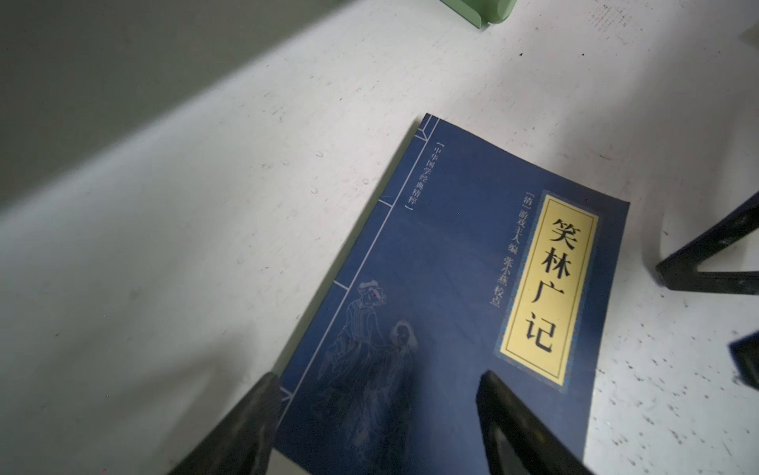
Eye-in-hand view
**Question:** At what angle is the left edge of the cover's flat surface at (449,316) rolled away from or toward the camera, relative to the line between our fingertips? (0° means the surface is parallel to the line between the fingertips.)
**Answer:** Toward the camera by 4 degrees

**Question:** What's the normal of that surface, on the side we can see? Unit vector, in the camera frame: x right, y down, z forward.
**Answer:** [0.07, -0.33, -0.94]

